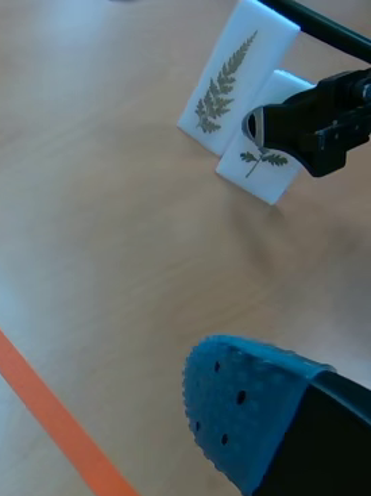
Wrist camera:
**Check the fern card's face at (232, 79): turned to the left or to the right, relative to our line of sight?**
To the left.

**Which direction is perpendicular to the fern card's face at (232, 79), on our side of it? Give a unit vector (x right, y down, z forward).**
(-0.61, 0.24, -0.75)

